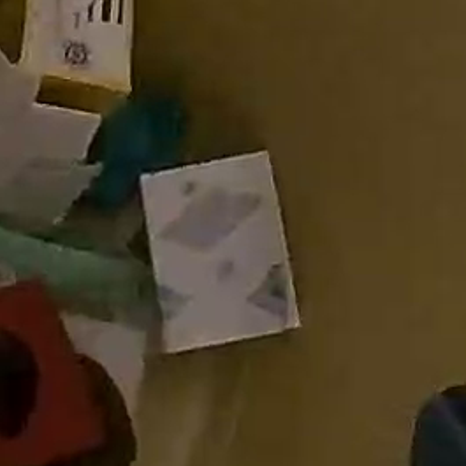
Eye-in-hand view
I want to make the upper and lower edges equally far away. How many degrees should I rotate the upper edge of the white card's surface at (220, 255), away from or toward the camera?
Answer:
turn it 4 deg away from the camera
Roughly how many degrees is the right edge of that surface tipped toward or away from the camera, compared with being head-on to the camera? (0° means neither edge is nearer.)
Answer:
3 deg away
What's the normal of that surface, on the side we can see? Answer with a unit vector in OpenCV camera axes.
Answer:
(0.06, 0.04, -1.00)
